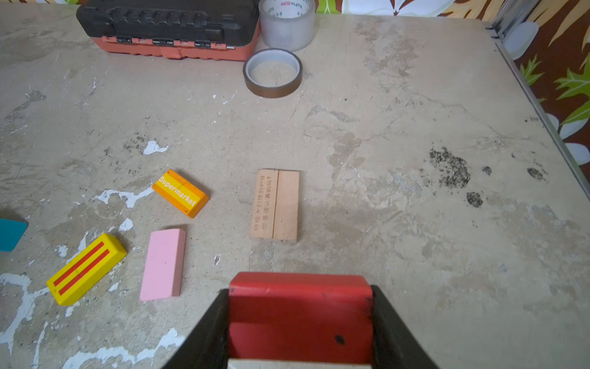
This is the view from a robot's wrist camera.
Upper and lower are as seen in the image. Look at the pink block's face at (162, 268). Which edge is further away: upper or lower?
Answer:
upper
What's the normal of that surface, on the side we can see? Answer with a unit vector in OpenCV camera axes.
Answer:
[-0.01, -0.44, -0.90]
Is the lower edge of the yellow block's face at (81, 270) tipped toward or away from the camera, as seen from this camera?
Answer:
toward
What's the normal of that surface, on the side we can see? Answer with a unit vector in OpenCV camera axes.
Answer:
[0.01, -0.45, -0.90]
